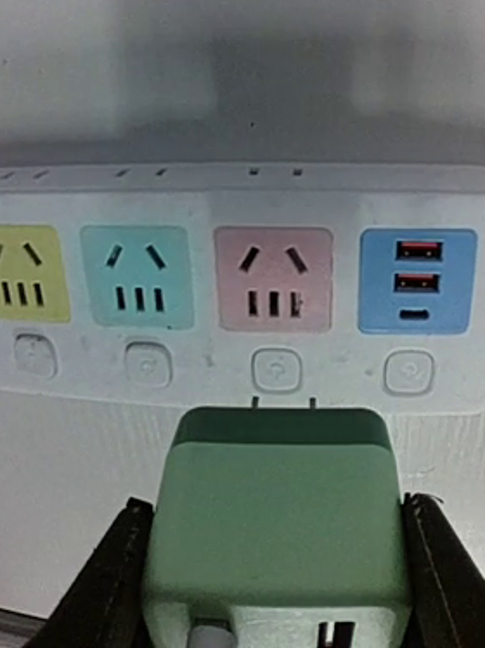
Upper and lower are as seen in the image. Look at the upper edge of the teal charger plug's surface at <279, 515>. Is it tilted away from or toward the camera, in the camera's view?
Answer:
away
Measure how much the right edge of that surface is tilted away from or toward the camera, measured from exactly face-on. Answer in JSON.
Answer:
{"direction": "away", "degrees": 2}
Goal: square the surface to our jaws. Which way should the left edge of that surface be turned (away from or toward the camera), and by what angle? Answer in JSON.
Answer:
{"turn": "away", "degrees": 2}
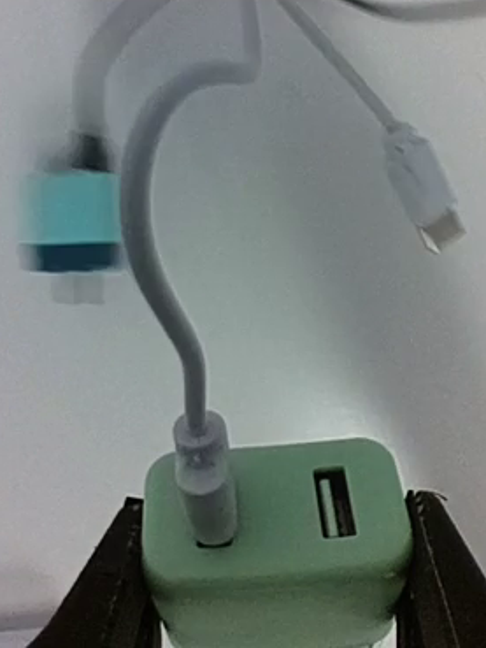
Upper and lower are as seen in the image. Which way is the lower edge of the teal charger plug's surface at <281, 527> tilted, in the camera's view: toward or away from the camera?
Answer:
toward
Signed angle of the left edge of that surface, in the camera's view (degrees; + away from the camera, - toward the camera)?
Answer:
0
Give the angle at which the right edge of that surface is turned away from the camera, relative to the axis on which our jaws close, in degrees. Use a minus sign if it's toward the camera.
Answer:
0
